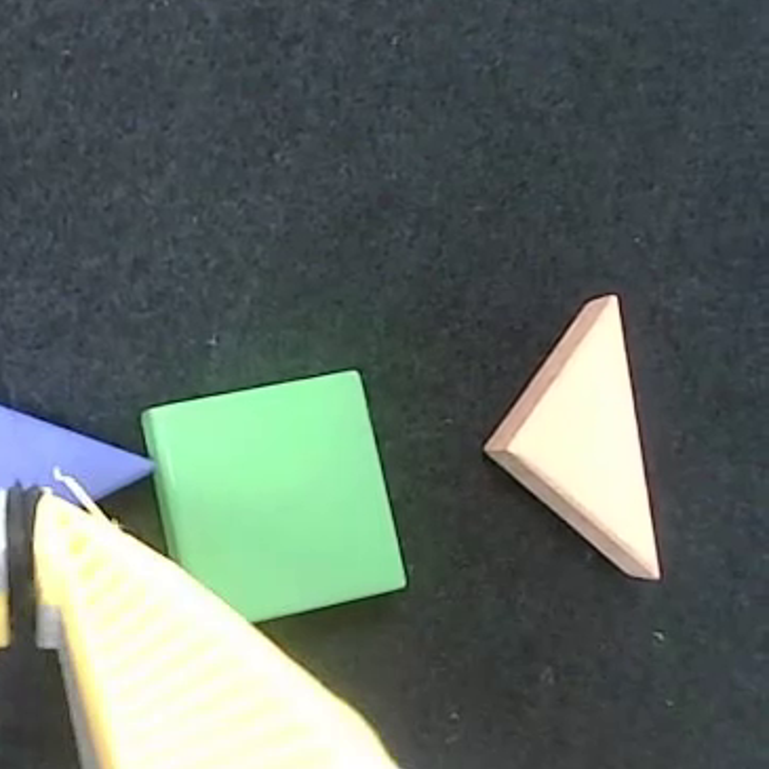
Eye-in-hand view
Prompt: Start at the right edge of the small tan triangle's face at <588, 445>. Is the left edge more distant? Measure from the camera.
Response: no

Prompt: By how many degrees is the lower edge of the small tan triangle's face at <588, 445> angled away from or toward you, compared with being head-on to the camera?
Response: toward me by 2°

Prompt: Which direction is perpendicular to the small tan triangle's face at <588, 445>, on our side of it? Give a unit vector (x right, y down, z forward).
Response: [0.48, -0.08, -0.87]

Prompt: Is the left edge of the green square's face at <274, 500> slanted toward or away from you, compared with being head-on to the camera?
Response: toward me

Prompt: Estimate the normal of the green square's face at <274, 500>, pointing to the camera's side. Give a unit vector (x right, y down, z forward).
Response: [0.44, -0.11, -0.89]

